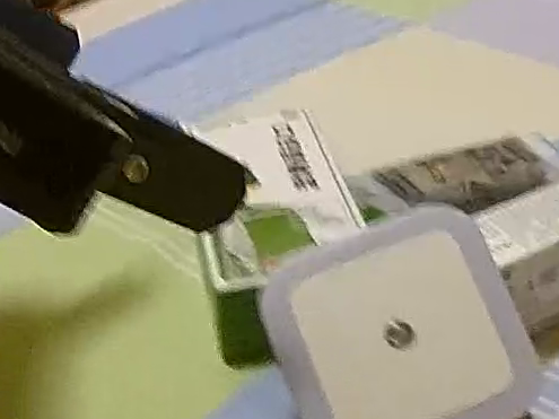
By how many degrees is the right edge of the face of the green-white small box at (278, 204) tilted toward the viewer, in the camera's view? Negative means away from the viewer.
6
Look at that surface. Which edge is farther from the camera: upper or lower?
The upper edge.
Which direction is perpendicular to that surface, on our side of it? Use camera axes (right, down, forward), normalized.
(-0.05, -0.83, -0.55)
